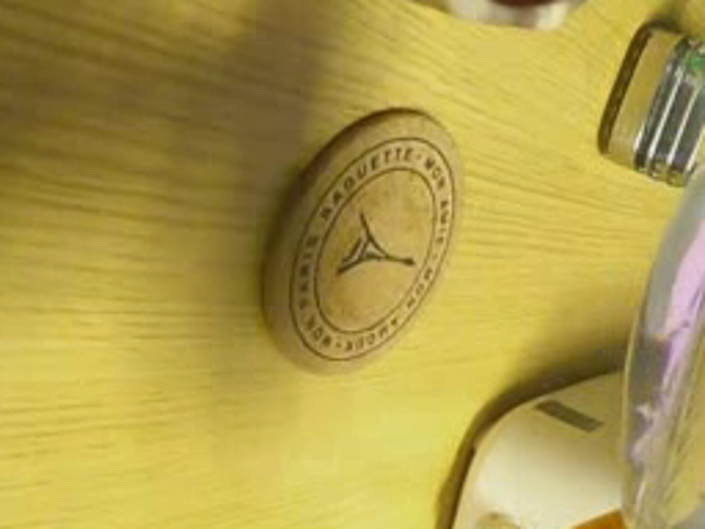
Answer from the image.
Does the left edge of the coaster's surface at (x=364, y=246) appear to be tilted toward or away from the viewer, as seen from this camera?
toward
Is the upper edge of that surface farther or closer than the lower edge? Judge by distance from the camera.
closer
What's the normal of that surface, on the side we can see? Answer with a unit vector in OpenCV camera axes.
x=0.73, y=0.35, z=-0.58
